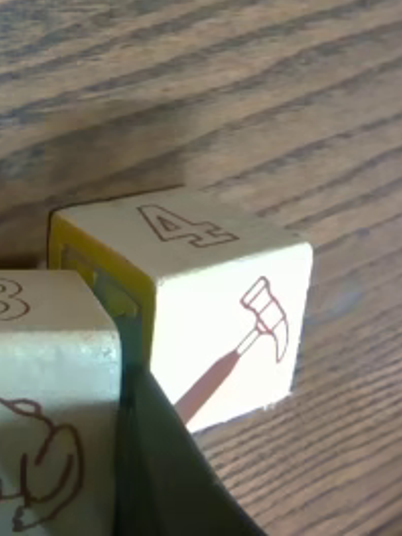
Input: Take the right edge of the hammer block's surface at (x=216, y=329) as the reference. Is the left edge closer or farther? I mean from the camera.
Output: closer
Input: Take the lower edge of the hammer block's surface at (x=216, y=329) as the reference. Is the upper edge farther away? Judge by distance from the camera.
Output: nope
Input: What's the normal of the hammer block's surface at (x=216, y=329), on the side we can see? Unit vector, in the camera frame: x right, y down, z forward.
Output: (0.64, 0.37, -0.67)
